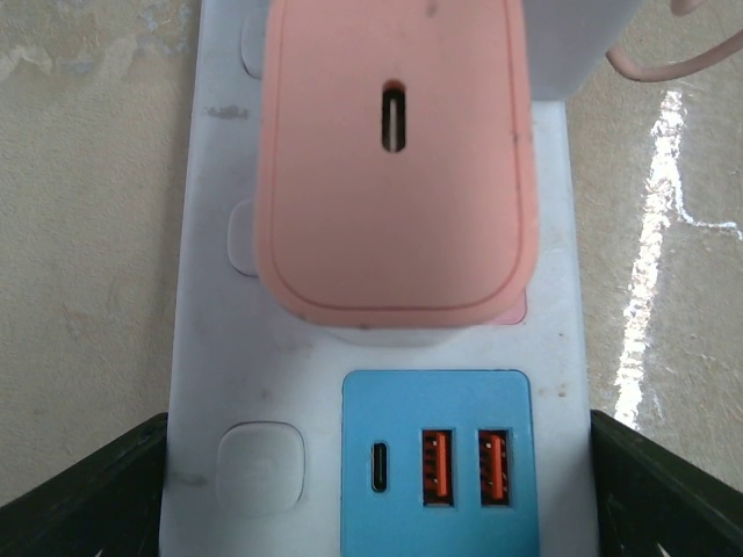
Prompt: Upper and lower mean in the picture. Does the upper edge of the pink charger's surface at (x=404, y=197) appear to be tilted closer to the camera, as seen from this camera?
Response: nope

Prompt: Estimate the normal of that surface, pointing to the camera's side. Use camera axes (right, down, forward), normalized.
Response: [-0.06, -0.17, -0.98]

